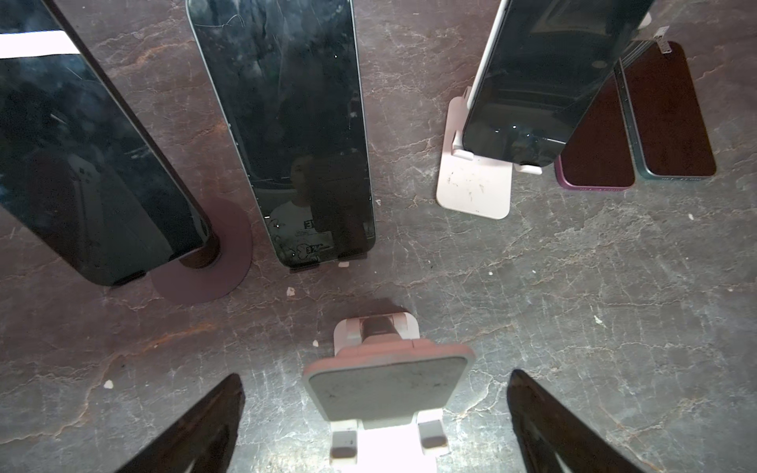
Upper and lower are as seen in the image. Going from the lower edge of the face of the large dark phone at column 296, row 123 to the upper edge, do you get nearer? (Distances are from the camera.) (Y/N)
Y
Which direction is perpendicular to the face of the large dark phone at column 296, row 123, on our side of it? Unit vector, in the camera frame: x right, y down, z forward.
(0.22, 0.55, -0.81)
